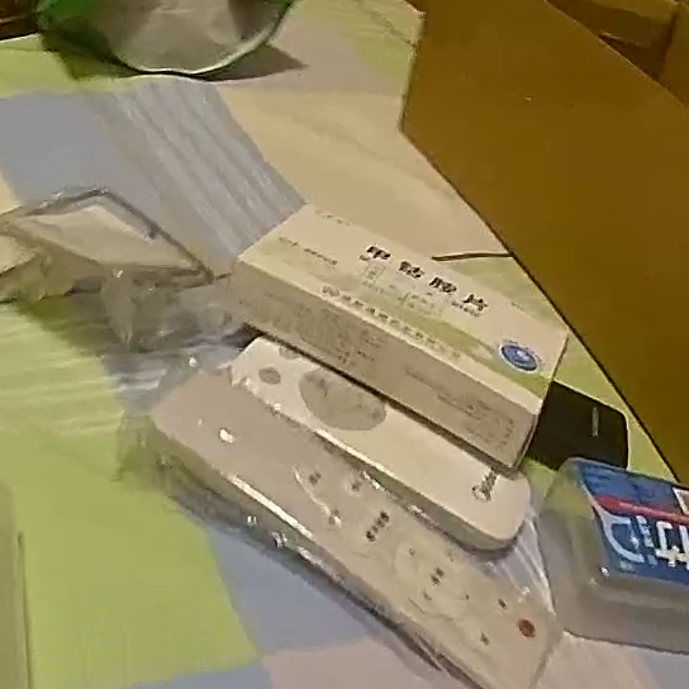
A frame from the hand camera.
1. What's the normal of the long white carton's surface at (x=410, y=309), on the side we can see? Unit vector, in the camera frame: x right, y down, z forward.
x=0.27, y=-0.81, z=-0.52
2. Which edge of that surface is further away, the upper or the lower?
Upper.
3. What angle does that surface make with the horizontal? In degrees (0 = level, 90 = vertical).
5°.
